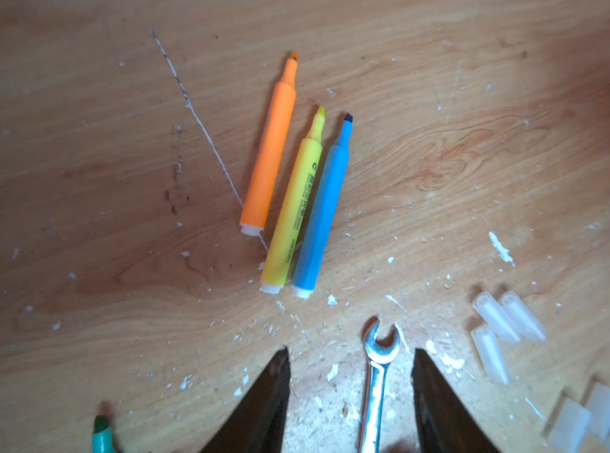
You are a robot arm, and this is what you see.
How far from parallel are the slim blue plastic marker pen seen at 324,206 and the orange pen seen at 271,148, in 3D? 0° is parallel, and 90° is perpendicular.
4 degrees
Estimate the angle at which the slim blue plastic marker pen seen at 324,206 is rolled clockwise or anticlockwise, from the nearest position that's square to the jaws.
clockwise by 19 degrees
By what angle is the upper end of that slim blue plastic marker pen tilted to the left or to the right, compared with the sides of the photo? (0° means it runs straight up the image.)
right by 15 degrees
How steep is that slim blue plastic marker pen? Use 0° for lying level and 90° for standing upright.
2 degrees
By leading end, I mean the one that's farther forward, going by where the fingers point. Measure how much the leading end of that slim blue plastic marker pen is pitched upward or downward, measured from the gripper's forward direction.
up by 54 degrees
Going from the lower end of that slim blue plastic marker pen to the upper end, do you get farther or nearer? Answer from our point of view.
farther
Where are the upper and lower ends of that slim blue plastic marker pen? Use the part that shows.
350,114 and 299,297
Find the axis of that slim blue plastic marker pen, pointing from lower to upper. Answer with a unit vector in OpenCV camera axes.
x=0.28, y=-0.95, z=0.09
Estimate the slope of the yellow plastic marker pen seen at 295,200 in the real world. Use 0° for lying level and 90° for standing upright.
1 degree
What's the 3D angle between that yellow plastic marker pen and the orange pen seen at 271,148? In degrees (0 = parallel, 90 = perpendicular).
3 degrees
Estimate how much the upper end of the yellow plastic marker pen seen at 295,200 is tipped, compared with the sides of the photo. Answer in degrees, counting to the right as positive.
16
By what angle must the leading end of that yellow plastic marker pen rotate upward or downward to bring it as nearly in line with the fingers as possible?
turn it down by 56 degrees
